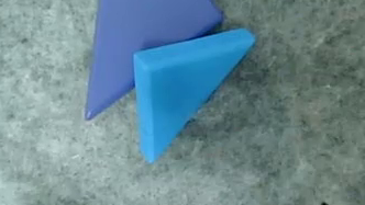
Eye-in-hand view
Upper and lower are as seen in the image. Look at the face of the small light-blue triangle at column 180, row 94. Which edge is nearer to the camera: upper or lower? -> upper
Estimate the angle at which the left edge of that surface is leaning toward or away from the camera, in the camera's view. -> 28 degrees toward
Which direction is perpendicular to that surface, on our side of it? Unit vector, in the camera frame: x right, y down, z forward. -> [0.42, 0.49, -0.77]
